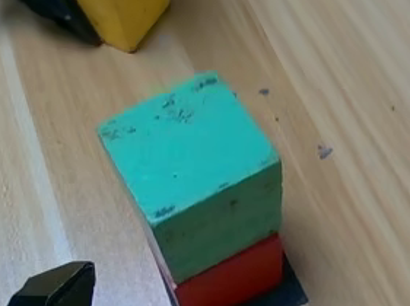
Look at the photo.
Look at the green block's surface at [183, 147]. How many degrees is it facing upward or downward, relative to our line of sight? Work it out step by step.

Normal (right, down, forward): x=-0.14, y=-0.63, z=-0.76
Result: 41 degrees upward

